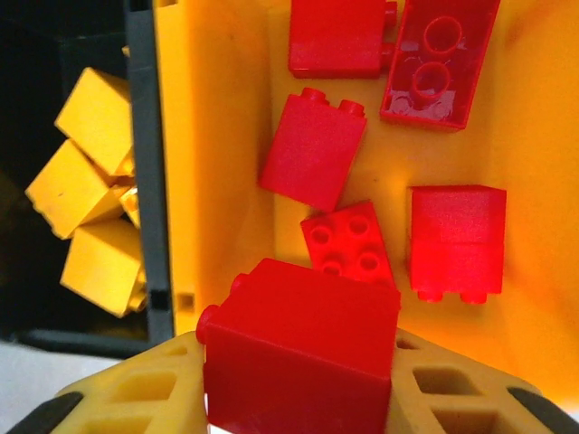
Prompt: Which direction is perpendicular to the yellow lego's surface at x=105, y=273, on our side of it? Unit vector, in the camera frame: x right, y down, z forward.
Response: x=-0.21, y=0.12, z=-0.97

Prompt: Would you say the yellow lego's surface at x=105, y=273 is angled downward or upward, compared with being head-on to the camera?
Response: down

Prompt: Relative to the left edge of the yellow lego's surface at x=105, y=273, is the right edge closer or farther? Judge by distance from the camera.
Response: closer

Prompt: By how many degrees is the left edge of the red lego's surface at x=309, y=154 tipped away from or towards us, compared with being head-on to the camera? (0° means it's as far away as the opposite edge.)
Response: away by 10°

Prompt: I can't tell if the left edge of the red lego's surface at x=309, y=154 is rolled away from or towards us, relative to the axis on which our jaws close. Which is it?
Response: away

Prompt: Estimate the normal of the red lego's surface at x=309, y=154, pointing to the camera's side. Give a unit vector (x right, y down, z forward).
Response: x=-0.22, y=0.12, z=-0.97

